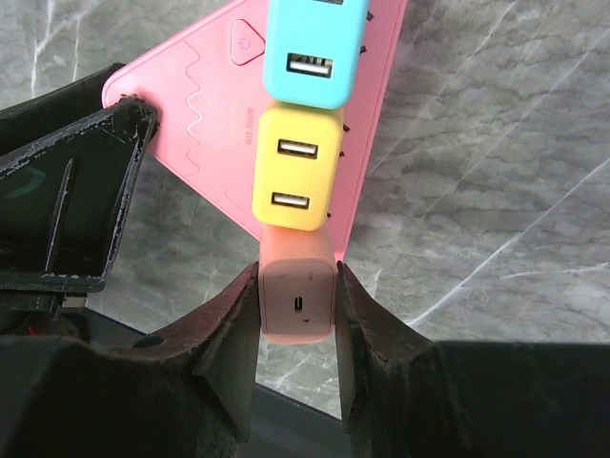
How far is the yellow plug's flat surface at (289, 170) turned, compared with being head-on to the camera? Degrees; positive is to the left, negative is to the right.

8

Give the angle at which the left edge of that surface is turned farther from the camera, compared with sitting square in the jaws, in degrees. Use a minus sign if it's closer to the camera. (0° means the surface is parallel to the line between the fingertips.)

3

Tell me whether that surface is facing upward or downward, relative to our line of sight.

downward

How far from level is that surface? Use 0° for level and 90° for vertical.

16 degrees

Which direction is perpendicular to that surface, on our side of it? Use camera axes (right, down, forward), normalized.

[-0.09, 0.56, -0.82]

